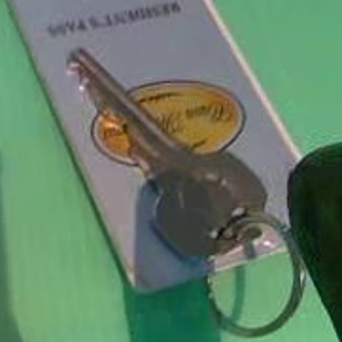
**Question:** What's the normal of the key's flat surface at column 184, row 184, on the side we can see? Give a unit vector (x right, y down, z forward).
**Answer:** [0.36, -0.41, -0.84]

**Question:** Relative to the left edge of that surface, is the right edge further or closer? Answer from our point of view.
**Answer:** Further

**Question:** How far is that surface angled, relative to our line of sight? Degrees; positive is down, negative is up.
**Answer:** -25

